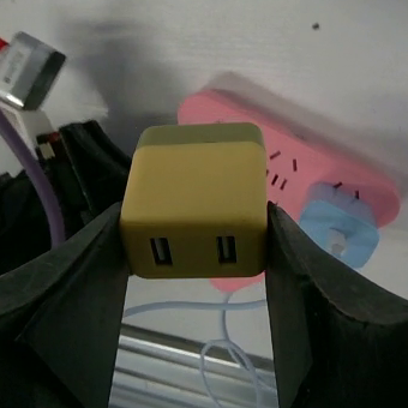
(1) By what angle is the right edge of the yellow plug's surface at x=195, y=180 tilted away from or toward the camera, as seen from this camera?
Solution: Toward by 7 degrees
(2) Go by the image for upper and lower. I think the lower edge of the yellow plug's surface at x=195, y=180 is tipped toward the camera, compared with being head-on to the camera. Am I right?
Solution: Yes
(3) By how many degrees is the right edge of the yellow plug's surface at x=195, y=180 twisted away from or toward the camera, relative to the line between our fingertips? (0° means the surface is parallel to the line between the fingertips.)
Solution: Toward by 3 degrees
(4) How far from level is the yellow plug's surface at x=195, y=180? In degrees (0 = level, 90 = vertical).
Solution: 66 degrees
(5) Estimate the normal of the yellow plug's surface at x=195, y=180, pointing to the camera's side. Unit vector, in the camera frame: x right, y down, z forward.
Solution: (-0.08, -0.63, -0.77)
